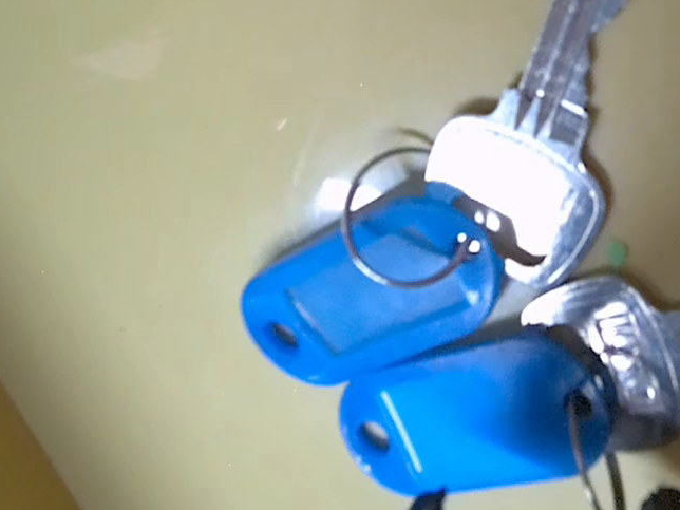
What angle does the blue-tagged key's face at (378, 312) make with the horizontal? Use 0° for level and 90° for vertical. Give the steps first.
Normal (right, down, forward): [-0.50, 0.48, -0.72]
Up: [-0.51, 0.44, -0.74]
Result: 3°
